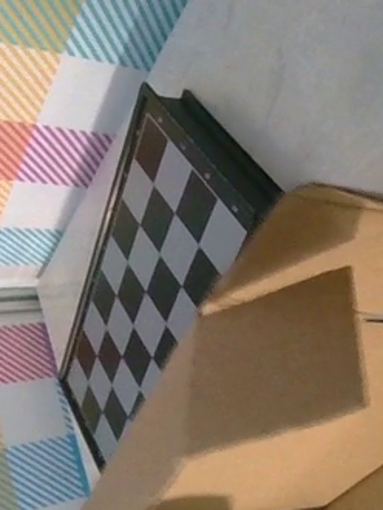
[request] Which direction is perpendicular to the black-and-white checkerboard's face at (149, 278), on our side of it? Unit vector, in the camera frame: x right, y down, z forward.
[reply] x=-0.83, y=0.02, z=-0.55
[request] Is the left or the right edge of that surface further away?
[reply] The left edge
